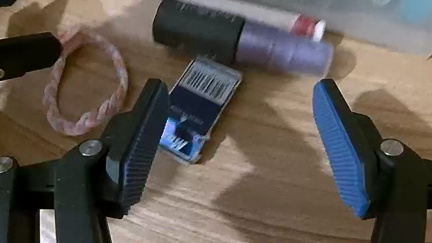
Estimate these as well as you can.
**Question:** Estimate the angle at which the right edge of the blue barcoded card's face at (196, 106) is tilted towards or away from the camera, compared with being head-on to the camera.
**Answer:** 9° towards the camera

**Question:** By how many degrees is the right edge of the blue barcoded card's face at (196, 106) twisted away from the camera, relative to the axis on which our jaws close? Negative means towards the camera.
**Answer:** -2

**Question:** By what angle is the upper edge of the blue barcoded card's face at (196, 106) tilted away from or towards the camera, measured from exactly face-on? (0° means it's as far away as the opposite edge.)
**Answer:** 24° away from the camera

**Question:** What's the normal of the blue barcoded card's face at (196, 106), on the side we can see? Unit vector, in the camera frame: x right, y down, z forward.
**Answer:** [-0.09, -0.36, -0.93]

